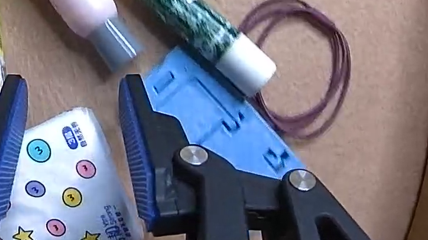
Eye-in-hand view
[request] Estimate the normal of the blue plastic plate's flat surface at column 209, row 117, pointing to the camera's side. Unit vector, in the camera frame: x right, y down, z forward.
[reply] [0.07, 0.05, -1.00]
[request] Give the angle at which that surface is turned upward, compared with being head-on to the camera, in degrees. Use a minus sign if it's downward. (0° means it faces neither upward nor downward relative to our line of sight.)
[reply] -2
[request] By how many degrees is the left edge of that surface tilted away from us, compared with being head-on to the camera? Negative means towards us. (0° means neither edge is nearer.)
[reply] -3
